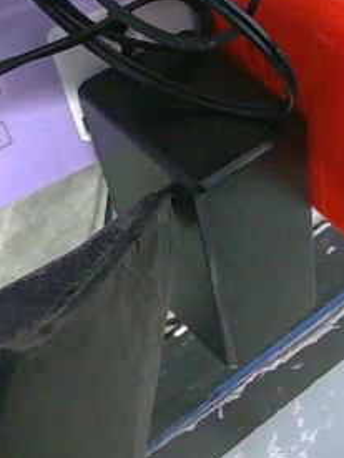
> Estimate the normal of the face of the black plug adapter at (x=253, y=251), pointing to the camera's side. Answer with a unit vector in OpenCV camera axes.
(0.55, 0.53, -0.65)
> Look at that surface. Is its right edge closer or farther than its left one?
farther
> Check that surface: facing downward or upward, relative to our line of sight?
down
